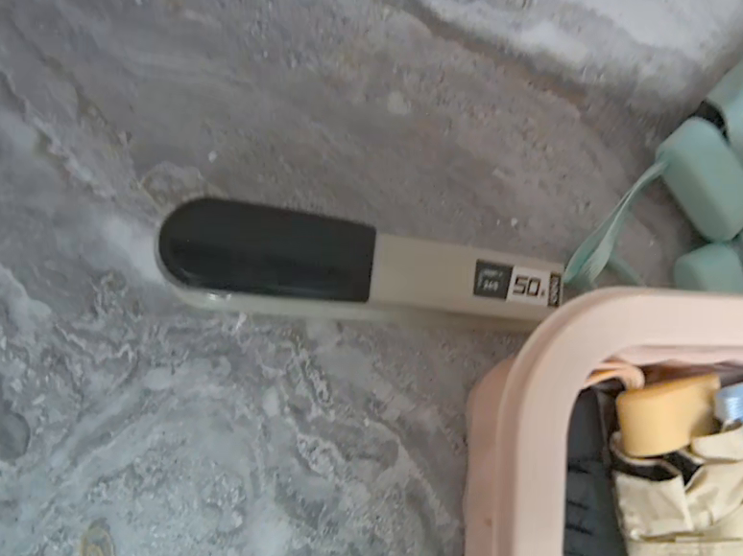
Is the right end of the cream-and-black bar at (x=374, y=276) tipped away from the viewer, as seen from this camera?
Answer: Yes
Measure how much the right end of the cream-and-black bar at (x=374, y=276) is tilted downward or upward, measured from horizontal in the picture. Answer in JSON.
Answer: {"direction": "down", "degrees": 7}
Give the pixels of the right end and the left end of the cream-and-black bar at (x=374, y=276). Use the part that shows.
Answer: (x=561, y=299) and (x=156, y=249)
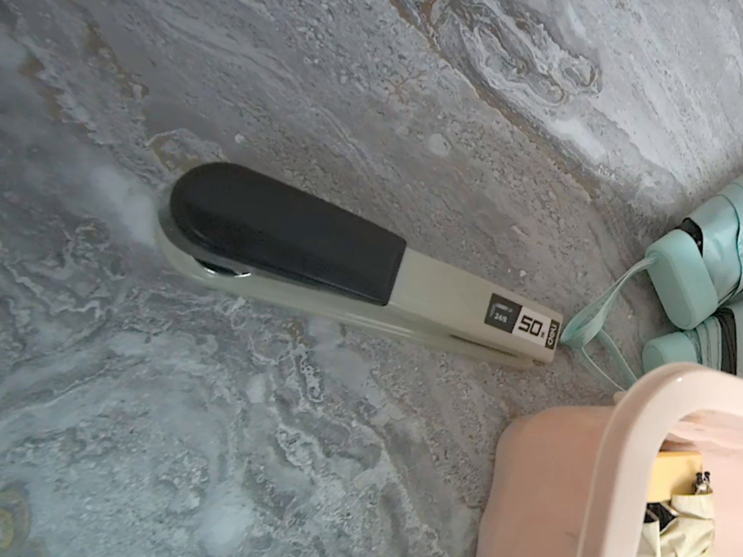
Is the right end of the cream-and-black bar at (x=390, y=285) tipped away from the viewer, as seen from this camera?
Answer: Yes
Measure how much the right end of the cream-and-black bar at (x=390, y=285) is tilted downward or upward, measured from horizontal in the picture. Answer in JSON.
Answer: {"direction": "down", "degrees": 20}
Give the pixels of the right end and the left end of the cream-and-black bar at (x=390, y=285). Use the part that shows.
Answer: (x=556, y=346) and (x=163, y=203)
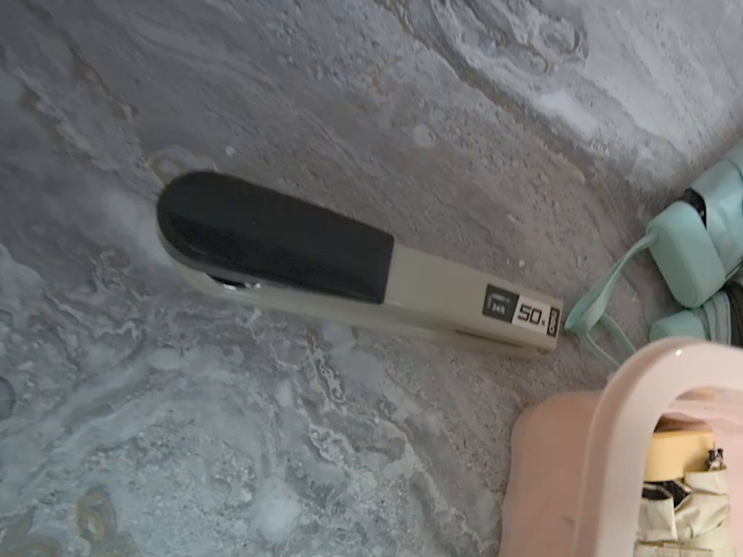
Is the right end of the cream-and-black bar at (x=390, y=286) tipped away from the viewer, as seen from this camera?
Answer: Yes
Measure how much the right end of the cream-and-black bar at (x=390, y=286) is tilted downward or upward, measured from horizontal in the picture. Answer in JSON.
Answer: {"direction": "down", "degrees": 16}
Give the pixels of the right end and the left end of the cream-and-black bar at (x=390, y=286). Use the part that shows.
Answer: (x=558, y=334) and (x=154, y=220)
